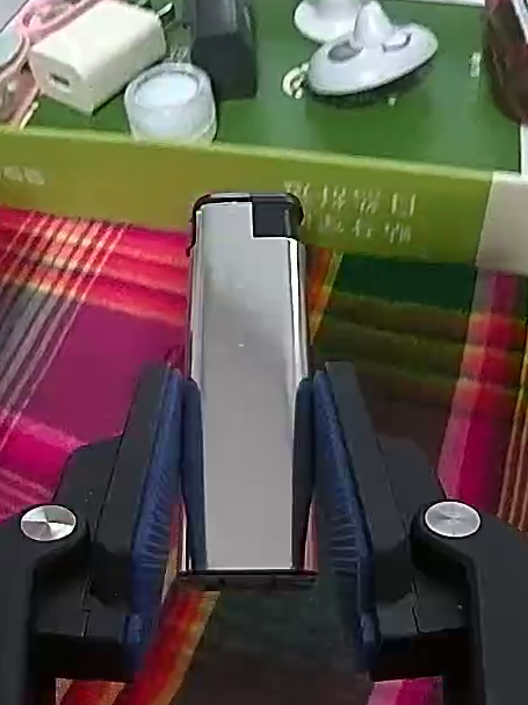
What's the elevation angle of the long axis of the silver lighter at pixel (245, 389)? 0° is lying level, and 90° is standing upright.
6 degrees.
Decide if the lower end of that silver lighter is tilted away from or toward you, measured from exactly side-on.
Toward.
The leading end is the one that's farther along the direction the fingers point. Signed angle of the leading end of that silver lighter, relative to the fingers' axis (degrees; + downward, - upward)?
-37
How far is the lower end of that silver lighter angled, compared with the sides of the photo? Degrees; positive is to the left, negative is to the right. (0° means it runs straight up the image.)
0
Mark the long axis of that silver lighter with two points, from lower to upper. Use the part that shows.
(244, 582) and (246, 194)
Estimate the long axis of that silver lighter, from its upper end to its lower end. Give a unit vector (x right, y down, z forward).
(0.01, 0.90, -0.44)
